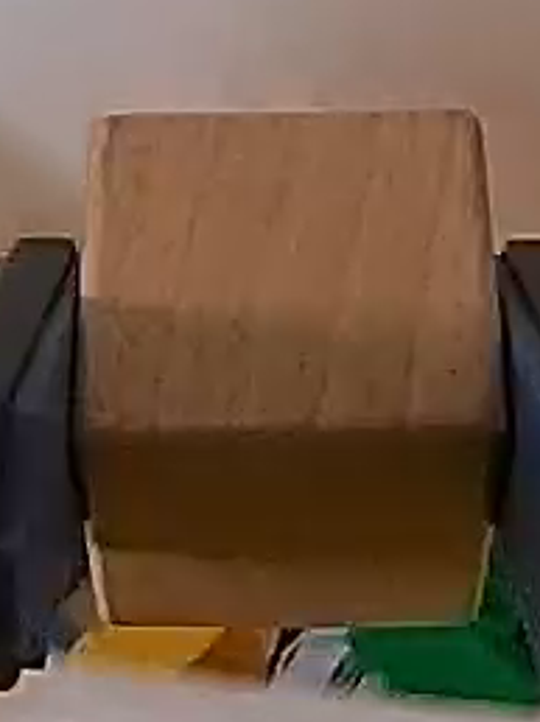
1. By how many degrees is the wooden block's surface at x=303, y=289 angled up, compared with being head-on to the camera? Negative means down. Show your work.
Normal (right, down, forward): x=-0.05, y=-0.64, z=-0.76
Result: 42
